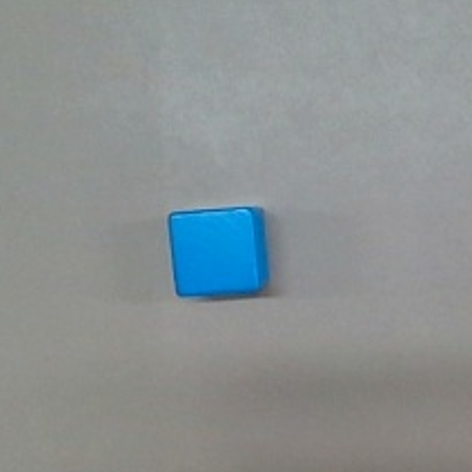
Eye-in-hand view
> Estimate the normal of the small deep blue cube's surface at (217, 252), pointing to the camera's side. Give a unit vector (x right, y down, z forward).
x=-0.16, y=0.06, z=-0.98
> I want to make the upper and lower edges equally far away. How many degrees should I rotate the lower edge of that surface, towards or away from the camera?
Turn it towards the camera by 4°.
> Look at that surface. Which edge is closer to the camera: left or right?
Right.
